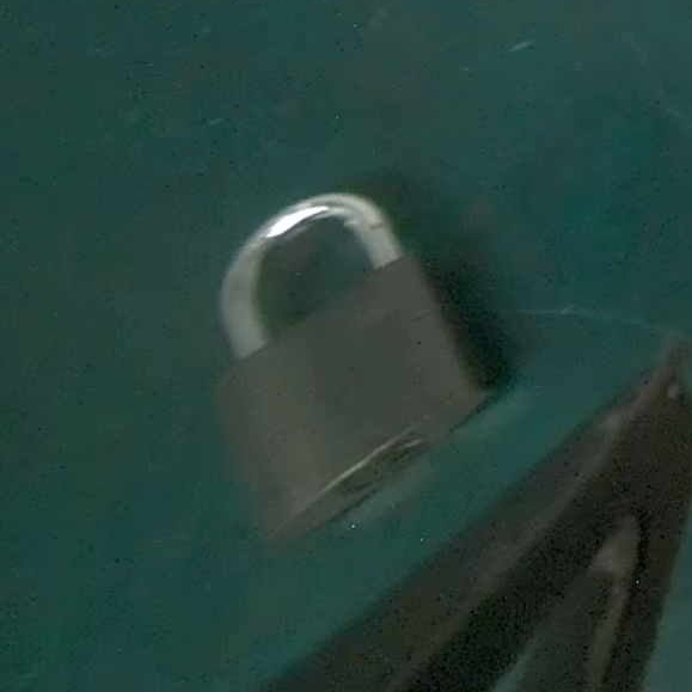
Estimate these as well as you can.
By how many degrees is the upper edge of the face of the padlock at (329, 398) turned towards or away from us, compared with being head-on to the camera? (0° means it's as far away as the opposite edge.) 8 degrees away from us
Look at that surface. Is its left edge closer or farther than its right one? Farther
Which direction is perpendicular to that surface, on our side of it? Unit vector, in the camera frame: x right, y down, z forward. x=-0.57, y=-0.15, z=-0.81
